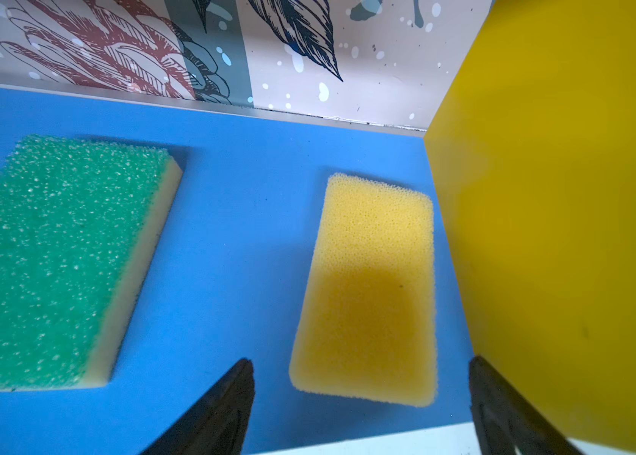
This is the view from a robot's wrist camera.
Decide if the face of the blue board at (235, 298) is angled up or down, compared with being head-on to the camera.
Up.
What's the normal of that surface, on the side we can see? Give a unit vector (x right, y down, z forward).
[0.05, -0.45, -0.89]
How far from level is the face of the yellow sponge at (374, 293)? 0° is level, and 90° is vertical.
4°.
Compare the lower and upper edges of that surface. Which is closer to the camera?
Lower.
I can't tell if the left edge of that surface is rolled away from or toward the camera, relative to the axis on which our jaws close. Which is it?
Toward.
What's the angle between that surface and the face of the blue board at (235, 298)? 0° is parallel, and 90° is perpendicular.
4°.
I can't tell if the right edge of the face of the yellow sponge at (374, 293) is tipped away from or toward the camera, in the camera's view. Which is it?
Away.
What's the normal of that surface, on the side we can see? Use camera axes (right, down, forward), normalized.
[0.10, -0.40, -0.91]
